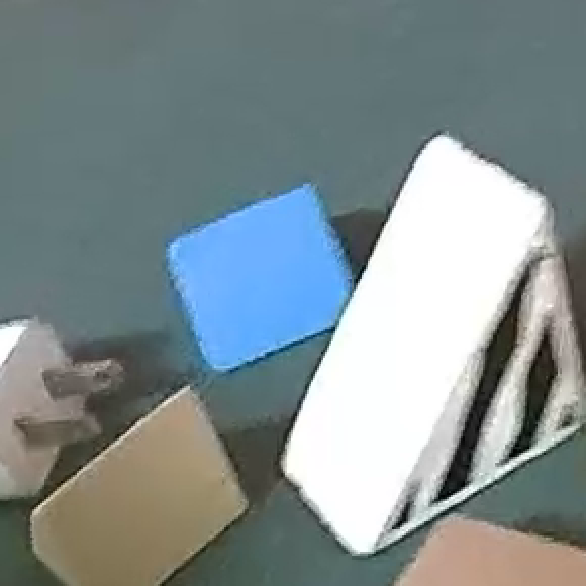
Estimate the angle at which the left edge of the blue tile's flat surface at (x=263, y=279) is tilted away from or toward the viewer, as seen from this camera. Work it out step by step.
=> Normal (right, down, forward): [-0.09, -0.10, -0.99]
Result: Away from the viewer by 6 deg
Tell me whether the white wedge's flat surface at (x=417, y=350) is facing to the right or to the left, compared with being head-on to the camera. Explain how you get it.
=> Normal (right, down, forward): [-0.79, -0.19, -0.59]
Result: To the left
